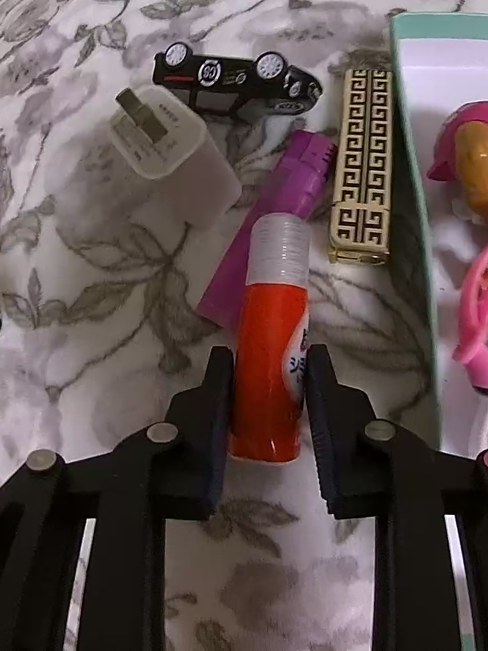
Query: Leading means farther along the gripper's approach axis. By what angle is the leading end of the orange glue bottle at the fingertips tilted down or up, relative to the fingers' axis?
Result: up by 53°
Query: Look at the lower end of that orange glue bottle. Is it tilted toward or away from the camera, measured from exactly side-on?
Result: toward
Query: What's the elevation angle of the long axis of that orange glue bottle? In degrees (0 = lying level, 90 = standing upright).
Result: 4°
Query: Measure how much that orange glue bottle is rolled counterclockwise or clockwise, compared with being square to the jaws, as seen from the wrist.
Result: clockwise by 6°
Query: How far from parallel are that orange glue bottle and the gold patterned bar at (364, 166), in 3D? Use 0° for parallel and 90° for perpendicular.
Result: 6°
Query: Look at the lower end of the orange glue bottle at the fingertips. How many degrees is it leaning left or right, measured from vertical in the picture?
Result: left by 5°
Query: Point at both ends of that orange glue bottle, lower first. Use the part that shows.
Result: (261, 461) and (283, 213)
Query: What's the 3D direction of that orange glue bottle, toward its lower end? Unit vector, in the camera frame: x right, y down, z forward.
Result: [-0.11, 0.97, -0.20]
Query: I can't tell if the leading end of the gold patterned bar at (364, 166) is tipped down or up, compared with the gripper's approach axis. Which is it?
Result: up
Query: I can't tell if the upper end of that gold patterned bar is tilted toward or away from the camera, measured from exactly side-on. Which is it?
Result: away
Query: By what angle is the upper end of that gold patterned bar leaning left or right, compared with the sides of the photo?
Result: right by 3°
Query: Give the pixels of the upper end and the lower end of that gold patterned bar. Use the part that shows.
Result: (368, 68) and (357, 263)
